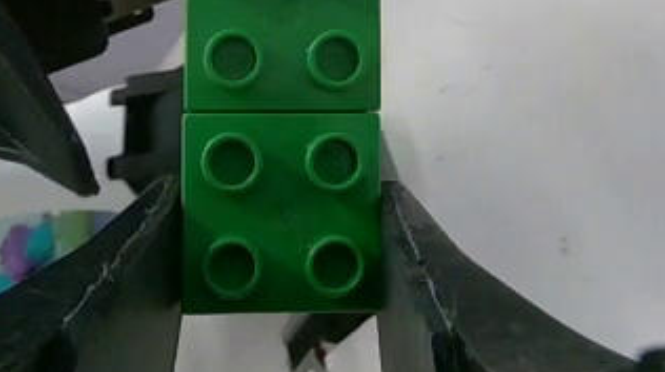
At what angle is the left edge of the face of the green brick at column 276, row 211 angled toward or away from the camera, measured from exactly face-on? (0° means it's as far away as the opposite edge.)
1° toward.
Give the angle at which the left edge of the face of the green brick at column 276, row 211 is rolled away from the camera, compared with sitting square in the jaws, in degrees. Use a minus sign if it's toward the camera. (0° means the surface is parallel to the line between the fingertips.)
-4
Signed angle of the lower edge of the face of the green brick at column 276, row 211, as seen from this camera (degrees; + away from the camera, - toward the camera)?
8
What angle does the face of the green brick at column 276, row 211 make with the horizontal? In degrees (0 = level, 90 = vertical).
62°.
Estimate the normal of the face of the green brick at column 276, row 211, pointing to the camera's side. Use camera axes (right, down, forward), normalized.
(0.08, 0.11, -0.99)
